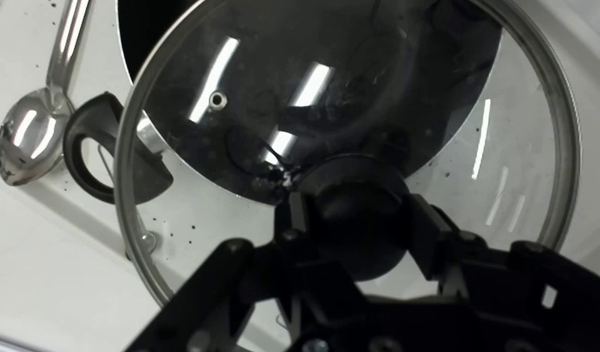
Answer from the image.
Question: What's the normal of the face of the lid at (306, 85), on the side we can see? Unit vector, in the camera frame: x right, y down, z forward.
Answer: x=0.03, y=0.29, z=-0.96

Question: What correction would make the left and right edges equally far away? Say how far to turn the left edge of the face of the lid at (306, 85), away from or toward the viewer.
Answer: turn it away from the viewer by 3 degrees

